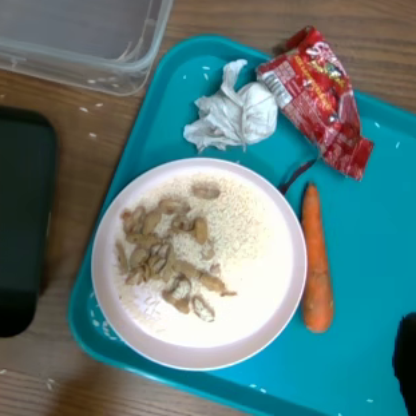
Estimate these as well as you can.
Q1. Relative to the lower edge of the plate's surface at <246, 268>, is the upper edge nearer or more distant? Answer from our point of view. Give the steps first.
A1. Normal (right, down, forward): x=0.07, y=0.16, z=-0.98
Result: Nearer

